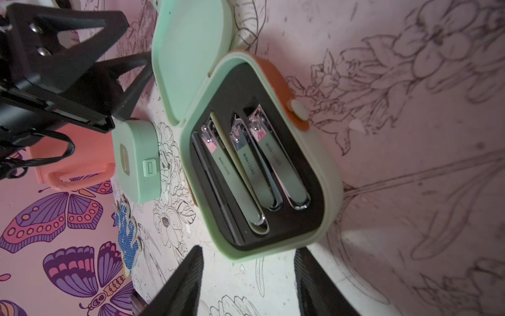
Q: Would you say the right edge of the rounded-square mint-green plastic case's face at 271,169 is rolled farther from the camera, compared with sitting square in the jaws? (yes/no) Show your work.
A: Normal (right, down, forward): (-0.62, 0.15, -0.77)
Line between the fingertips: (1.00, 0.01, 0.02)
Result: no
